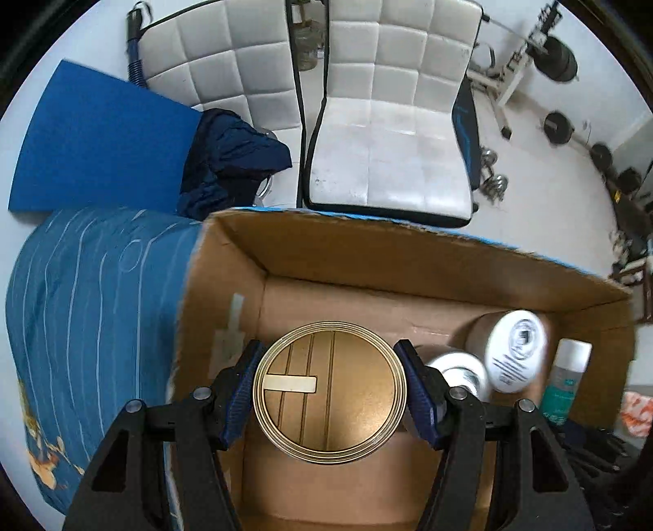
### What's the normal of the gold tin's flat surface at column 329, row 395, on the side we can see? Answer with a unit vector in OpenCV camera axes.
x=-0.05, y=-0.57, z=-0.82

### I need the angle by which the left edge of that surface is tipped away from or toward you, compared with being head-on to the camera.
away by 2°

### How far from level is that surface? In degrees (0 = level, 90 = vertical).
23°

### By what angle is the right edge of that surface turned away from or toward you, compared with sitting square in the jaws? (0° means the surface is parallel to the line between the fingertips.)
toward by 3°

